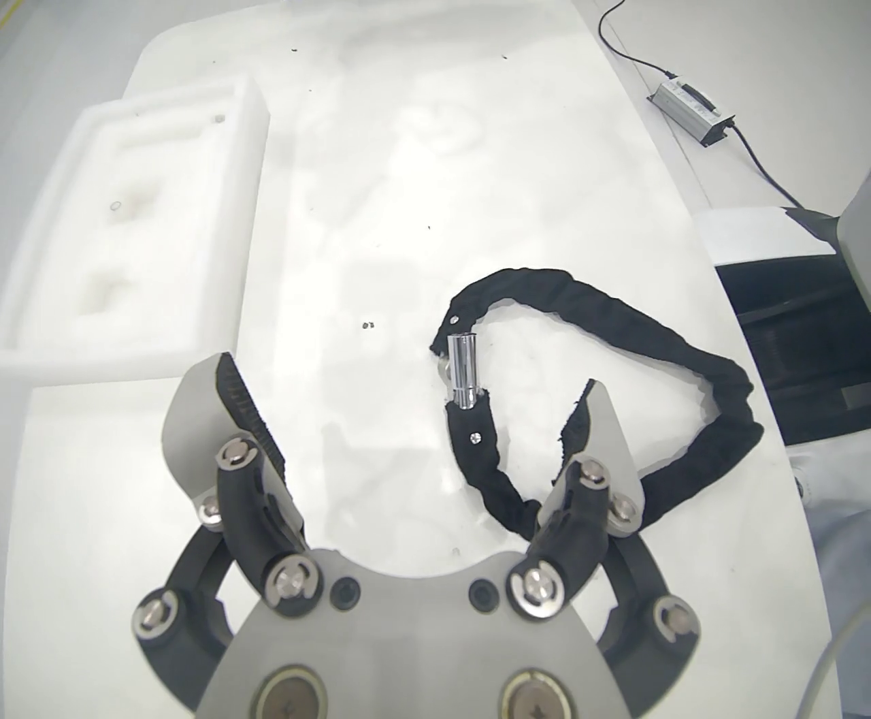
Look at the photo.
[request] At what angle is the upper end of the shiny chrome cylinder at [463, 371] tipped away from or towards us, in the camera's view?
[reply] 9 deg towards
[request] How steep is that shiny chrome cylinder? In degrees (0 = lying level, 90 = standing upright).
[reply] 25 deg
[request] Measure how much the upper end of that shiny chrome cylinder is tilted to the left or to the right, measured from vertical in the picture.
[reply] 6 deg left
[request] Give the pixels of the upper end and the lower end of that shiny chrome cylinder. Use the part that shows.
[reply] [459, 333] and [467, 409]
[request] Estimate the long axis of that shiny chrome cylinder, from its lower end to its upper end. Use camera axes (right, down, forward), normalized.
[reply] (-0.12, -0.99, -0.11)
